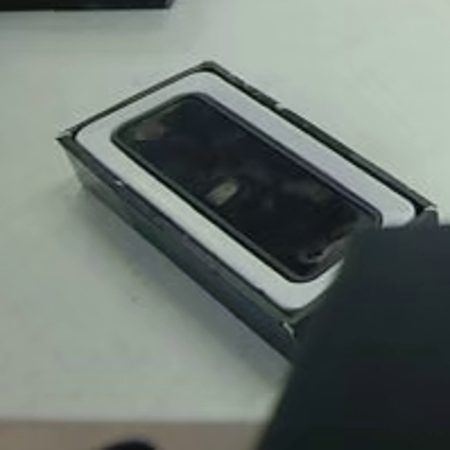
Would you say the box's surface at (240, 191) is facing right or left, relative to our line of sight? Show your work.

Normal (right, down, forward): [-0.27, -0.61, -0.74]
Result: Left

